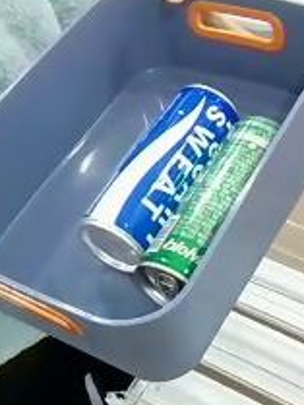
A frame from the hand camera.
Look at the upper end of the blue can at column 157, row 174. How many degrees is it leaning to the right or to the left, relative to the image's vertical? 35° right
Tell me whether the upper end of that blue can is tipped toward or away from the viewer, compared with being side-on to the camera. away
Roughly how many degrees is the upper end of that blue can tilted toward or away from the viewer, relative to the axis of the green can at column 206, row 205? 4° toward
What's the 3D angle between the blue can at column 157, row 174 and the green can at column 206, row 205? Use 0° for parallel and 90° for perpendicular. 4°
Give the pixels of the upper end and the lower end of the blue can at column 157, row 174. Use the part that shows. column 217, row 91 and column 99, row 258
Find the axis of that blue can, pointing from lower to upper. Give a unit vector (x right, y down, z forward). (0.50, -0.74, 0.46)
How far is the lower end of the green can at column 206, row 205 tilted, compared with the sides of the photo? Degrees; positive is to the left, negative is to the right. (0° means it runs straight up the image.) 33
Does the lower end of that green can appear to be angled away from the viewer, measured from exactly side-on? no
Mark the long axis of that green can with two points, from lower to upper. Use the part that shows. column 147, row 295 and column 265, row 116
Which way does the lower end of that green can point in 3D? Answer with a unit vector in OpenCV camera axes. (-0.49, 0.70, -0.51)
